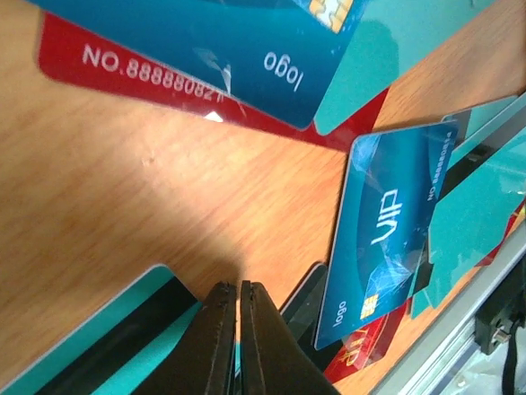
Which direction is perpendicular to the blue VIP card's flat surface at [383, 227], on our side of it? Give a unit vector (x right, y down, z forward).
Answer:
(0.55, 0.42, -0.72)
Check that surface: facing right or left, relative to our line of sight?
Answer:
Right
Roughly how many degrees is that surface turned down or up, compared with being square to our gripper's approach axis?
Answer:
0 degrees
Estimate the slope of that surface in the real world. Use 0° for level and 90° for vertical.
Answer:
2 degrees
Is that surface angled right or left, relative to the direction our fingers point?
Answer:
Right
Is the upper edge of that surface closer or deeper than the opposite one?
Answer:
Closer
